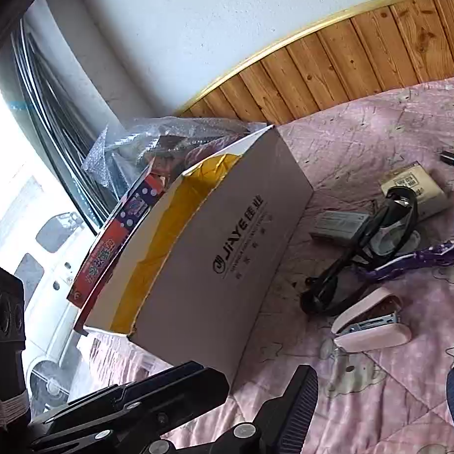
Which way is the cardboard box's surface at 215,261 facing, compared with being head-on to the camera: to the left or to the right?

Right.

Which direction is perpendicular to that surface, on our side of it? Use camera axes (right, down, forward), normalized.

(0.64, -0.16, -0.76)

